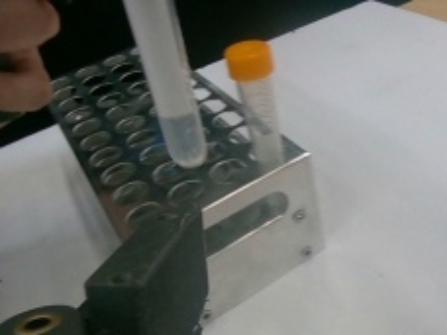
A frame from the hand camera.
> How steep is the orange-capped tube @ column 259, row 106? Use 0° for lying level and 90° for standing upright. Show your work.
Ends: upper column 246, row 41; lower column 271, row 166
Axis, lower to upper (right, down, forward): x=-0.23, y=-0.76, z=-0.60
Up: x=-0.28, y=-0.78, z=-0.56
Result: 86 deg
